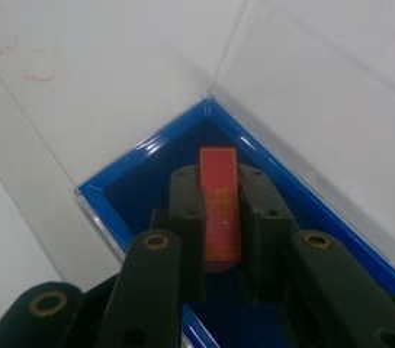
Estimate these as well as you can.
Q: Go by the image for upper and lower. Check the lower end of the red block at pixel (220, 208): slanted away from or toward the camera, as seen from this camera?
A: toward
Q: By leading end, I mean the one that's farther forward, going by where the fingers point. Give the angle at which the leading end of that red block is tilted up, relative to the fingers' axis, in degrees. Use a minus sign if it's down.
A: 45
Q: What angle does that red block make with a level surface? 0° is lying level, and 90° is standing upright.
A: 3°
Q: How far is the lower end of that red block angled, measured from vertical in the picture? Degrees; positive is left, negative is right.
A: -4
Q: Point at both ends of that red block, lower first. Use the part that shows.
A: (224, 271) and (217, 148)
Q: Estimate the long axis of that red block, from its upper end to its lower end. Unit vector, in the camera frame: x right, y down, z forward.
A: x=0.03, y=0.89, z=-0.45
